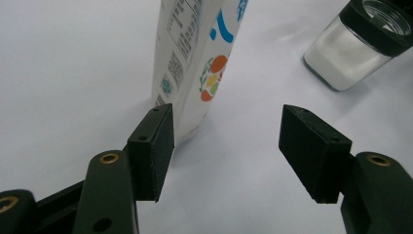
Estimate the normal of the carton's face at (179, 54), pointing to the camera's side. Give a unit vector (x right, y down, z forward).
(-0.81, 0.20, -0.56)

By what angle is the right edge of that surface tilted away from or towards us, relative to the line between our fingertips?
towards us by 54 deg

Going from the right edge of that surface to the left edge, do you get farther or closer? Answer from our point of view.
farther

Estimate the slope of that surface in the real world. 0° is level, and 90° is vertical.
81 deg

